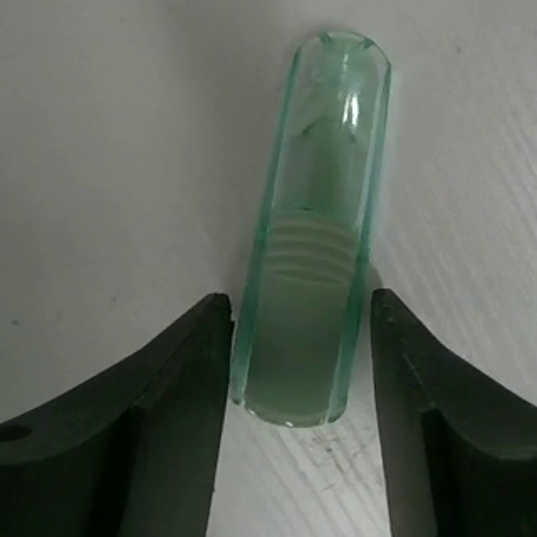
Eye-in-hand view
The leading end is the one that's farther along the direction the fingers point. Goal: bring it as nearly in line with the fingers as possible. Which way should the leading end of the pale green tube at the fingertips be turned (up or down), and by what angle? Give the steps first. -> Ends: upper (349, 32); lower (283, 424)
Axis, lower to upper (right, down, forward): [0.15, -0.97, -0.20]
Fingers: [0.05, -0.81, 0.58]
Result: turn it 47 deg down
